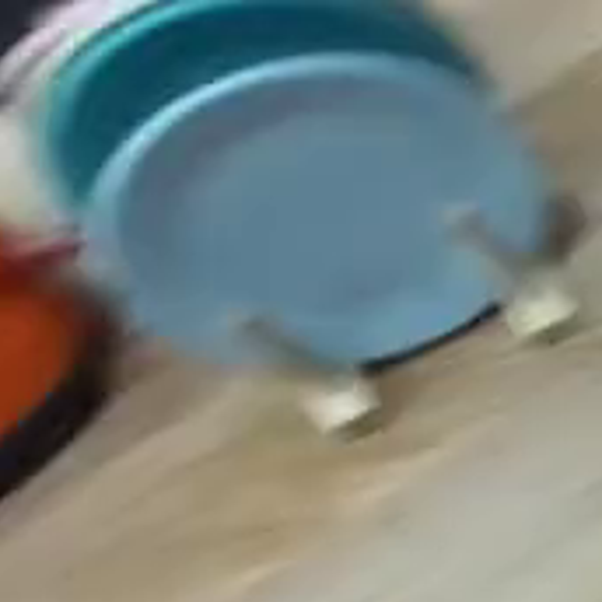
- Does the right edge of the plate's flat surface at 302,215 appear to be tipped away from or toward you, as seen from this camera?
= Away
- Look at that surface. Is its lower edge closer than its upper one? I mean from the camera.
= No
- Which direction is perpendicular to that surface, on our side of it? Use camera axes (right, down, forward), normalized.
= x=0.30, y=0.70, z=-0.65
